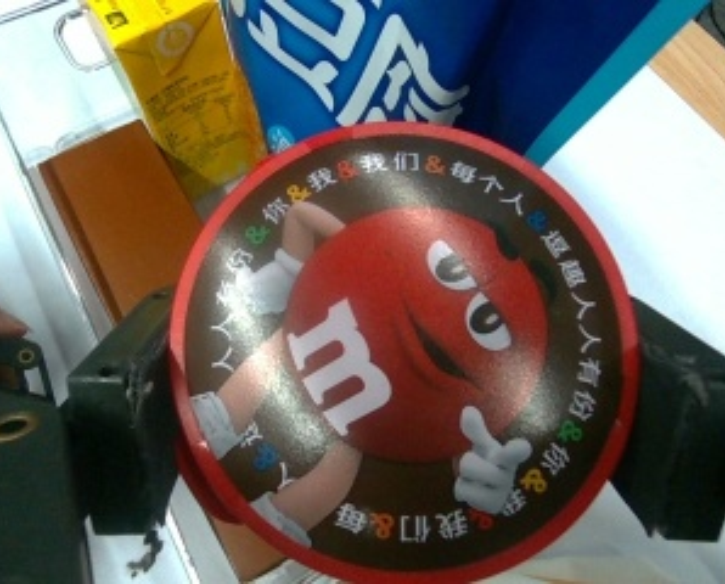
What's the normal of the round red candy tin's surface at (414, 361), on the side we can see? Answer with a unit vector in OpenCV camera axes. x=0.05, y=-0.18, z=-0.98
